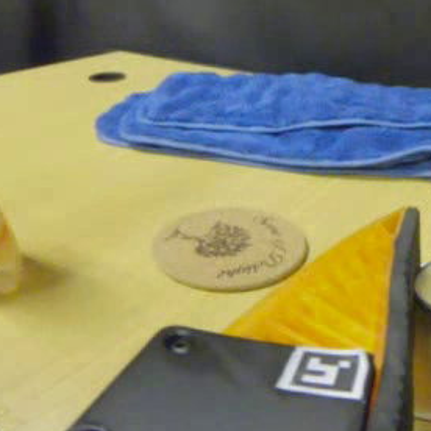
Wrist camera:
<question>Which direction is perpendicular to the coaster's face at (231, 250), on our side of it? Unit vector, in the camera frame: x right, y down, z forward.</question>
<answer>x=-0.12, y=-0.84, z=-0.53</answer>
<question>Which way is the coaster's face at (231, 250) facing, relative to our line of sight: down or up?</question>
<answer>Up.</answer>
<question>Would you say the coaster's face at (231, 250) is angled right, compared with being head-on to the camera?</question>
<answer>No.</answer>
